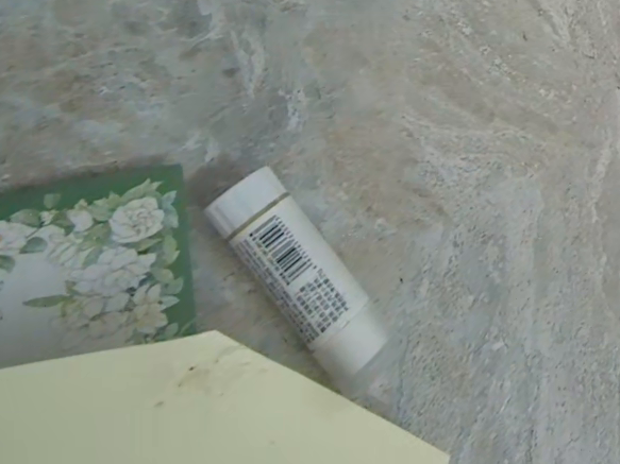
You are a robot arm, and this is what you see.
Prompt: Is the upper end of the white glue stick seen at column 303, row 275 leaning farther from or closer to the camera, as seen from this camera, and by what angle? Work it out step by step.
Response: Ends: upper column 238, row 181; lower column 369, row 369
Axis, lower to upper (right, down, forward): [-0.59, -0.81, 0.03]
Result: 0°

